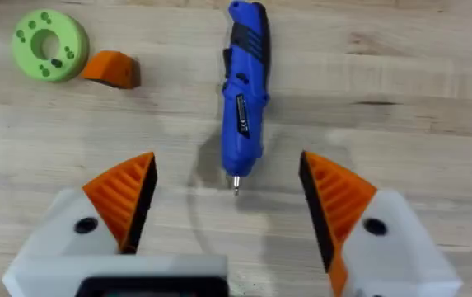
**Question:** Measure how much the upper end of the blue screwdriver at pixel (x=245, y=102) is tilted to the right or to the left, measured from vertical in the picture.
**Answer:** 4° right

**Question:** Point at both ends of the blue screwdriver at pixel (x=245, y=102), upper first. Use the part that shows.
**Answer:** (x=253, y=1) and (x=238, y=195)

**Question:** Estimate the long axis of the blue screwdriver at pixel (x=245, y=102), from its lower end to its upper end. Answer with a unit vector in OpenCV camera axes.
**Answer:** (0.08, -1.00, -0.03)

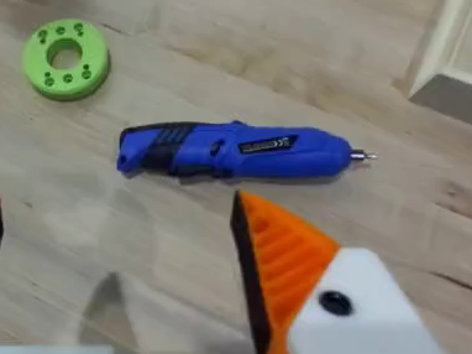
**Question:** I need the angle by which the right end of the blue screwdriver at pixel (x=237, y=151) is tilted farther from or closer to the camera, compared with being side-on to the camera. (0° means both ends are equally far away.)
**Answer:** 7° farther

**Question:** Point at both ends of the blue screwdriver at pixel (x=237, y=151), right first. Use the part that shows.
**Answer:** (x=375, y=158) and (x=118, y=145)

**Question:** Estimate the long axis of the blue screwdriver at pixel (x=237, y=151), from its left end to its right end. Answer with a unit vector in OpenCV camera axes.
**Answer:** (0.99, 0.06, 0.11)

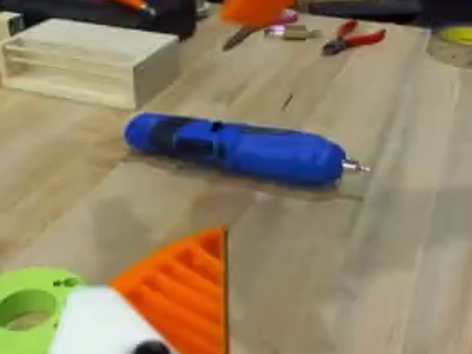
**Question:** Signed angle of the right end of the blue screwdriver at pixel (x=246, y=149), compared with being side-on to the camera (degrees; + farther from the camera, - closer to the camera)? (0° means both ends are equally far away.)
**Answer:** -20

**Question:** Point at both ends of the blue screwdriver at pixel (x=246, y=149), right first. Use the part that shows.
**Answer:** (x=368, y=170) and (x=126, y=128)

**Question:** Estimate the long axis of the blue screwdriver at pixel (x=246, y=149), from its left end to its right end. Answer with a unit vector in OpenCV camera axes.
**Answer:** (0.93, 0.18, -0.33)

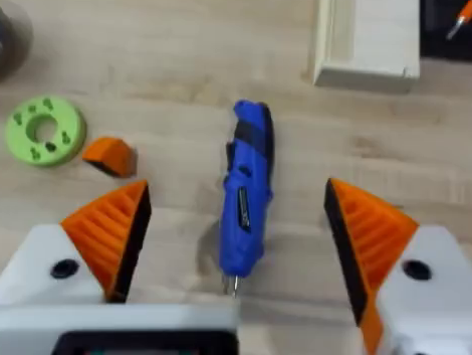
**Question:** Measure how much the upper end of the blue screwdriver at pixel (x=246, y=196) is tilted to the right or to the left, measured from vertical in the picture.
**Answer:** 6° right

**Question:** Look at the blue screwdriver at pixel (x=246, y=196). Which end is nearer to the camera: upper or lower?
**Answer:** lower

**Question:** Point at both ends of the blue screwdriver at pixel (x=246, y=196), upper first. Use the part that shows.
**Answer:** (x=255, y=101) and (x=236, y=295)

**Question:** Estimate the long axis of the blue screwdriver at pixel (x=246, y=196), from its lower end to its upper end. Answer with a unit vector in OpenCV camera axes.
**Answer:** (0.10, -0.96, 0.26)

